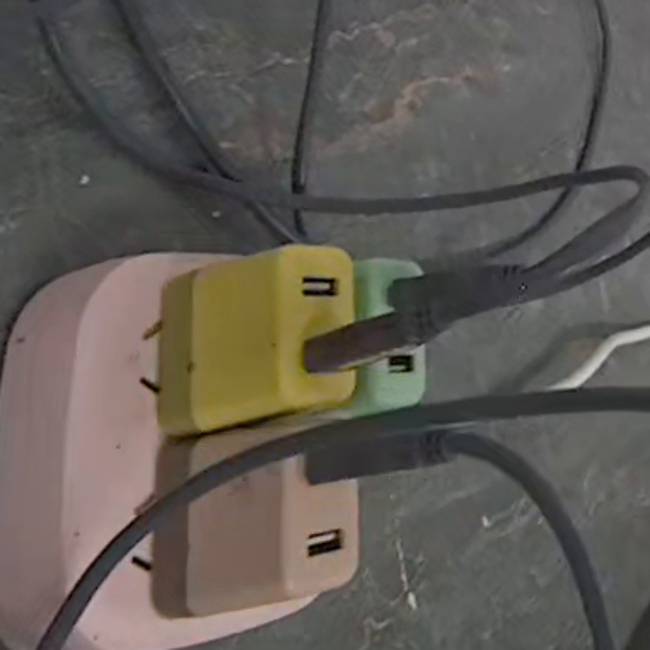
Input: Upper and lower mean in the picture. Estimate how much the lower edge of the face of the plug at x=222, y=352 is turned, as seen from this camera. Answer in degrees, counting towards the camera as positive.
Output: 3
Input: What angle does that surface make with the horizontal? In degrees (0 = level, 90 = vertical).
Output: 89 degrees
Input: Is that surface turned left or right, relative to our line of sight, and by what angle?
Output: left by 46 degrees
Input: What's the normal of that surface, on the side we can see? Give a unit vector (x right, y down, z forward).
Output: x=-0.67, y=-0.04, z=-0.74
